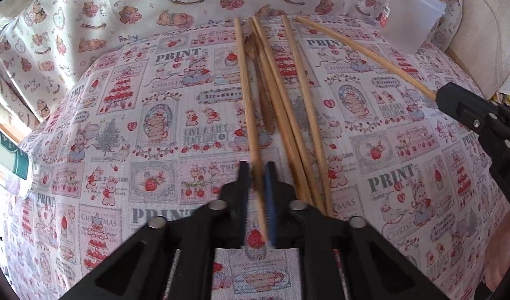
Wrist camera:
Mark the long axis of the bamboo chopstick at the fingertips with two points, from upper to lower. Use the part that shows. column 237, row 18 and column 266, row 241
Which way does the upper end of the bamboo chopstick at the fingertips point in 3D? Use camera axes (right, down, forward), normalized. (-0.12, -0.93, 0.36)
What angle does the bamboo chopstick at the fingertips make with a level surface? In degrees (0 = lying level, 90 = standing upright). 2°.
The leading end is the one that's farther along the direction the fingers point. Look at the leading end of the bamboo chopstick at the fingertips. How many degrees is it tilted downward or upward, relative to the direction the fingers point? Upward by 44°.
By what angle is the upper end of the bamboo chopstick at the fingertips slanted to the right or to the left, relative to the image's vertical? To the left by 7°.
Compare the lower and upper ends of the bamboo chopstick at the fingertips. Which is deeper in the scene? The upper end.
